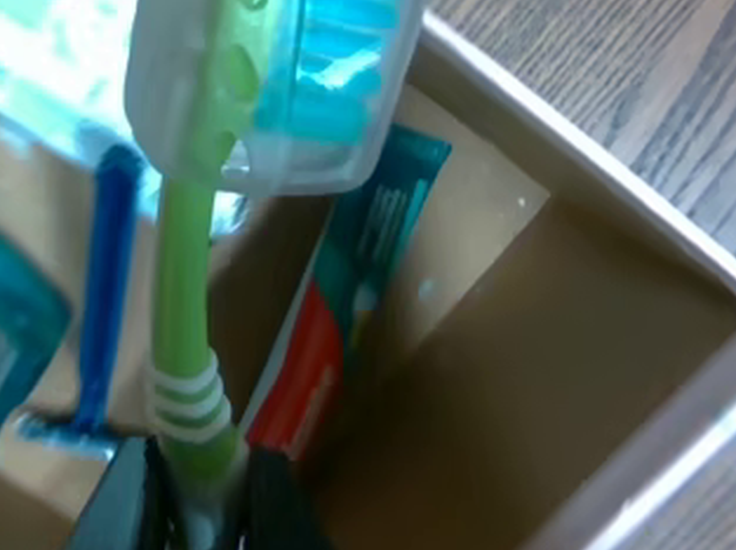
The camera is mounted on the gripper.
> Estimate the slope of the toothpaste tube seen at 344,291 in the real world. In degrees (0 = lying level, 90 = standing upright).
9°
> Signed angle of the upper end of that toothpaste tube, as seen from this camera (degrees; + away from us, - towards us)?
-7
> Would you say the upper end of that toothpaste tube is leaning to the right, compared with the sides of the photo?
yes
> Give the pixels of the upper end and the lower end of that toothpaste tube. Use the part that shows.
420,132 and 267,451
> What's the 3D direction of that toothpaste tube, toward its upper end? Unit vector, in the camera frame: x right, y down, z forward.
x=0.43, y=-0.90, z=-0.09
